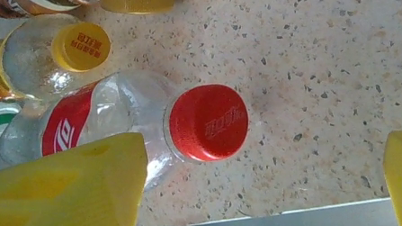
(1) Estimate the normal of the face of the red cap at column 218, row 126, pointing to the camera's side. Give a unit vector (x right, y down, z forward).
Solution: x=0.44, y=-0.09, z=-0.89
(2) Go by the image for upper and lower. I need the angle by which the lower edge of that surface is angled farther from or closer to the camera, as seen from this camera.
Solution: Closer by 4 degrees
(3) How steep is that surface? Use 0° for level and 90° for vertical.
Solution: 80 degrees
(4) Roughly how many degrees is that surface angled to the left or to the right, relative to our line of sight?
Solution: Right by 29 degrees
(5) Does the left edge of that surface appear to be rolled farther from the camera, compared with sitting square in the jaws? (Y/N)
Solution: N
